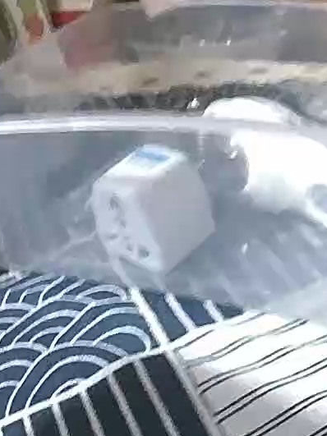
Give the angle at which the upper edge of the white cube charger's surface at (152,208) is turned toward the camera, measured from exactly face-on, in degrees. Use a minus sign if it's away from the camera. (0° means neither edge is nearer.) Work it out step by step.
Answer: Normal (right, down, forward): (-0.36, 0.64, -0.68)
Result: 43
